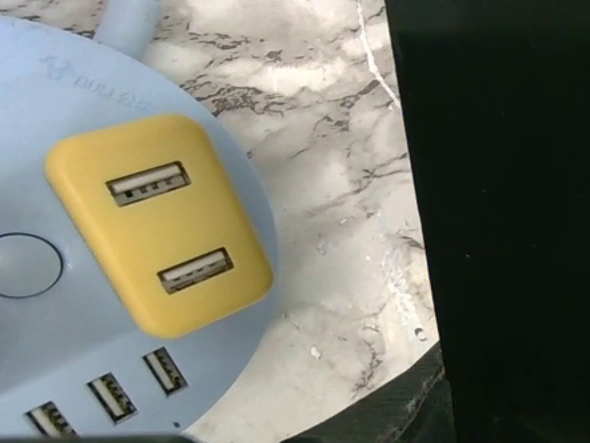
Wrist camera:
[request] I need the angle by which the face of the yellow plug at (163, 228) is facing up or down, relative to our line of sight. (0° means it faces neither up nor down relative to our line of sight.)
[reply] 4° down.
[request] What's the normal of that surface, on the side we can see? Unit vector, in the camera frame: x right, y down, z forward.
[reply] [0.30, 0.05, -0.95]
